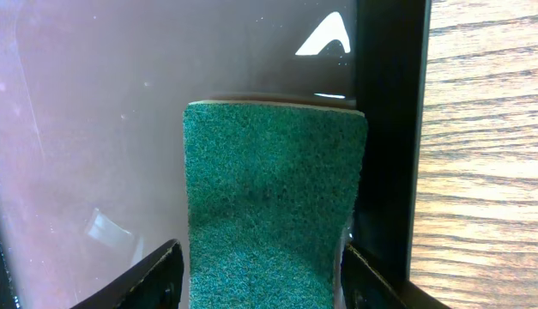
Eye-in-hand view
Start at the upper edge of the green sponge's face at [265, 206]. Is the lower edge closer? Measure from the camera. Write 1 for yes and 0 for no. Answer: 0
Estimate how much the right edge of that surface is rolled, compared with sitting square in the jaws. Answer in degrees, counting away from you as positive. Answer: -3
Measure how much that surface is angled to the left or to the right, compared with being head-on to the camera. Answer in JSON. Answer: {"direction": "left", "degrees": 3}
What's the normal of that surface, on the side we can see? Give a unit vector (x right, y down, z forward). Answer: [-0.04, 0.21, -0.98]
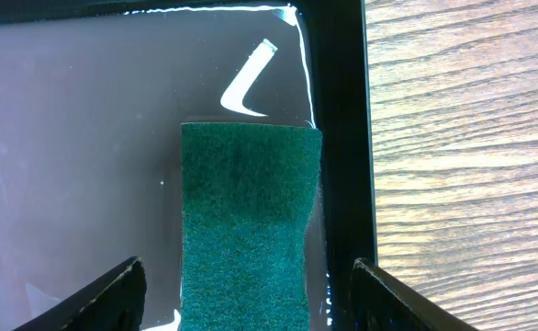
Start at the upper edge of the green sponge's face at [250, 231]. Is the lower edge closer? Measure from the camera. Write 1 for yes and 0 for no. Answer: 0
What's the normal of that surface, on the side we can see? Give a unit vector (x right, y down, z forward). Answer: [0.12, 0.10, -0.99]
